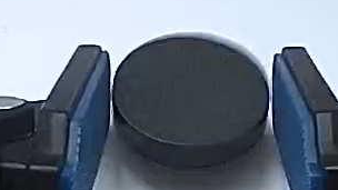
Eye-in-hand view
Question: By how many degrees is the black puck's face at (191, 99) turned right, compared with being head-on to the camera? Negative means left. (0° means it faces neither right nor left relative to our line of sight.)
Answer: -2

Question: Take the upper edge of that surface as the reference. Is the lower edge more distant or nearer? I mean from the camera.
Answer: Nearer.

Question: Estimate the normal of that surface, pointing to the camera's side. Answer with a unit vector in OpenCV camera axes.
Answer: (-0.05, -0.59, -0.81)

